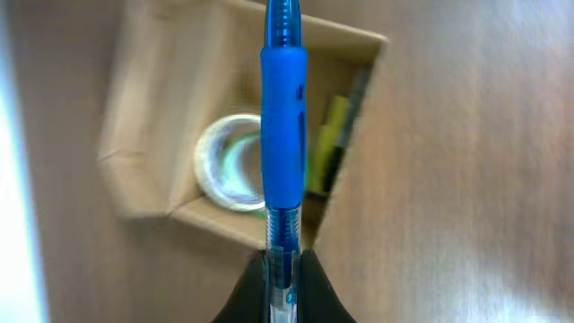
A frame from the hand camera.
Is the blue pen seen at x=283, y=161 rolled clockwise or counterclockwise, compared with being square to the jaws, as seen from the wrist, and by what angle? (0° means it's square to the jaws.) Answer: 1° counterclockwise.
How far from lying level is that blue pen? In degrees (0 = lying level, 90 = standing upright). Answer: 14°.
